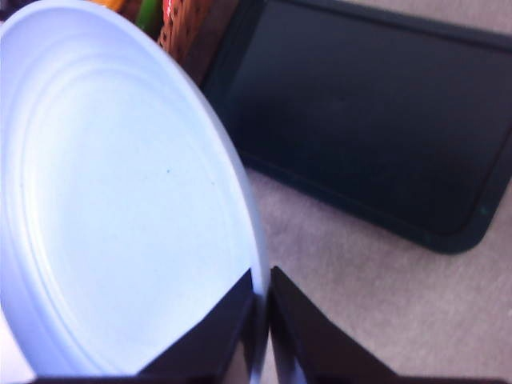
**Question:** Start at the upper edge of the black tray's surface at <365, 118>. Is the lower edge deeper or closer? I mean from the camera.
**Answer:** Closer.

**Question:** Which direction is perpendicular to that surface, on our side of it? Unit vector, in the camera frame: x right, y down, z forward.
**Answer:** (-0.37, -0.17, -0.91)

